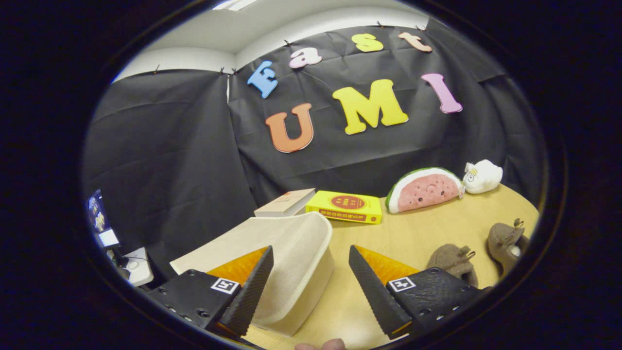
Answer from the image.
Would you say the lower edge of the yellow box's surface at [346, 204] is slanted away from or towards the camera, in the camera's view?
Towards.
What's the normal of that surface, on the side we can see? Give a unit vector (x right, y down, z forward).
[-0.01, -0.95, -0.30]
